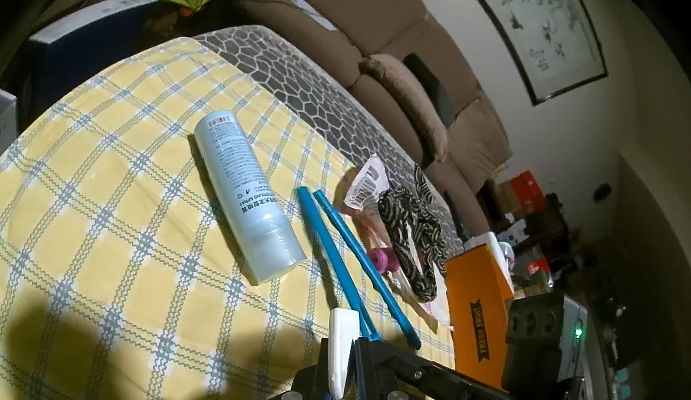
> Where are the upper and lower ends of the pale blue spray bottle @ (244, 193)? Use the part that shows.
(212, 112) and (282, 274)
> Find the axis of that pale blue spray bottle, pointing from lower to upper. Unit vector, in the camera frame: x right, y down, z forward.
x=-0.44, y=-0.88, z=0.18
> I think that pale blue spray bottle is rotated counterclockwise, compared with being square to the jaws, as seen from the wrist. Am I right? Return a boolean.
True
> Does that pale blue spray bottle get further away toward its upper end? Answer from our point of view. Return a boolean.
True
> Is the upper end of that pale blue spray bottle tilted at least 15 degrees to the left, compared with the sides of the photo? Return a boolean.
True
